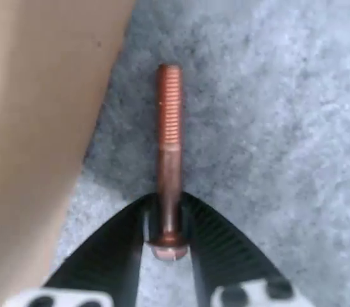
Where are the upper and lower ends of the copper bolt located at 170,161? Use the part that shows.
169,65 and 170,259
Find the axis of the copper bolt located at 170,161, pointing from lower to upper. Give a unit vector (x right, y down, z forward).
x=0.00, y=-0.98, z=-0.20
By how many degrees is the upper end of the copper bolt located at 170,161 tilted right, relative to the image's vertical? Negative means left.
0
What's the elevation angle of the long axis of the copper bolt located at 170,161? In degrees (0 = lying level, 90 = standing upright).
8°
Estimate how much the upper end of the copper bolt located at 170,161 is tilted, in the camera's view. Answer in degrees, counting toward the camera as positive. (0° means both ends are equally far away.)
14
